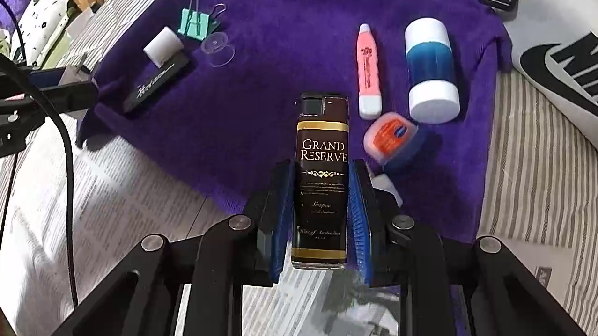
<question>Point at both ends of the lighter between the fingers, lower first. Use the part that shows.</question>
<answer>x=317, y=268 and x=324, y=92</answer>
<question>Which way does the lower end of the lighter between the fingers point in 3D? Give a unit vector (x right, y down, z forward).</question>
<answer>[-0.06, 0.99, -0.14]</answer>
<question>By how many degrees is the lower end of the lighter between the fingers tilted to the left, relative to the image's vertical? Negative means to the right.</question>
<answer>2</answer>
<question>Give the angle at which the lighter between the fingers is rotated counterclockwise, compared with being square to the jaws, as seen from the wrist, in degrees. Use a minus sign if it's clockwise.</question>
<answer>-3</answer>
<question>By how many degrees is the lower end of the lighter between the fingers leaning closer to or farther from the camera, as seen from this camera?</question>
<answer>6° closer.</answer>
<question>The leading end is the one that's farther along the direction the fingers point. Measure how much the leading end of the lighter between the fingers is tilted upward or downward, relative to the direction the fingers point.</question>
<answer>52° up.</answer>
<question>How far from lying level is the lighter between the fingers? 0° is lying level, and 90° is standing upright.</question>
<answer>9°.</answer>
